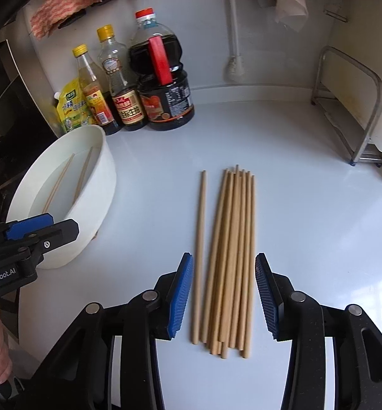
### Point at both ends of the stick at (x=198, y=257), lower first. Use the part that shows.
(x=195, y=344) and (x=204, y=170)

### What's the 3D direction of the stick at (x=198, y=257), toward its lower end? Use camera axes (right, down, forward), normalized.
(-0.09, 0.85, -0.52)

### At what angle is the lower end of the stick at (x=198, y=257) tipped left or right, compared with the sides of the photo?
Left by 3°

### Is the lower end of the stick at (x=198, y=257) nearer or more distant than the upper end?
Nearer

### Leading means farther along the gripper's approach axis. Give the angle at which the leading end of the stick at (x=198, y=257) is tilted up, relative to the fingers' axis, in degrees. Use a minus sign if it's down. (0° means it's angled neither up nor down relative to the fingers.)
46

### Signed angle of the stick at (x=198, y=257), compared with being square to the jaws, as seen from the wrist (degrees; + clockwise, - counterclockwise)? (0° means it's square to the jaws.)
0

